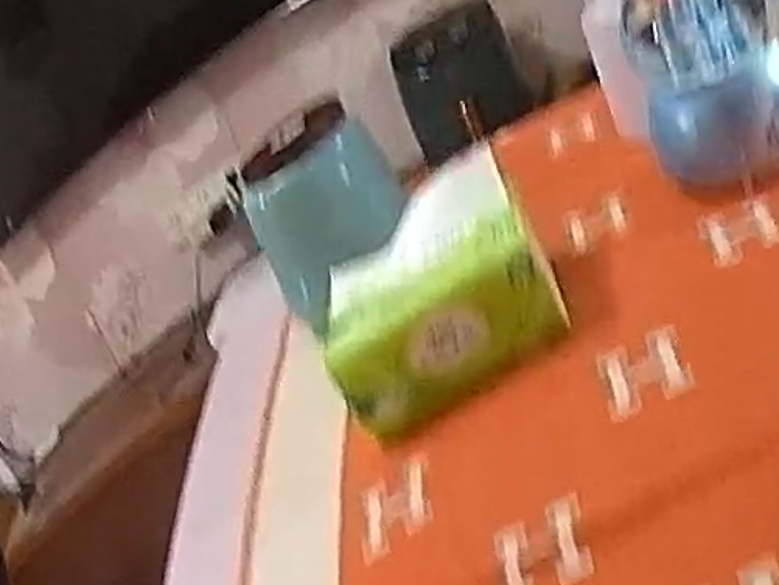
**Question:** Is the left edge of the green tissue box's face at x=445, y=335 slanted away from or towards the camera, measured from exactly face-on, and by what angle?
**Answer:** Towards the camera by 3°

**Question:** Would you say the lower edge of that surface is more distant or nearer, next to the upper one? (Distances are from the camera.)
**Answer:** More distant

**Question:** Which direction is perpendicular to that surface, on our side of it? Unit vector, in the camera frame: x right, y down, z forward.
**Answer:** (-0.01, 0.39, -0.92)

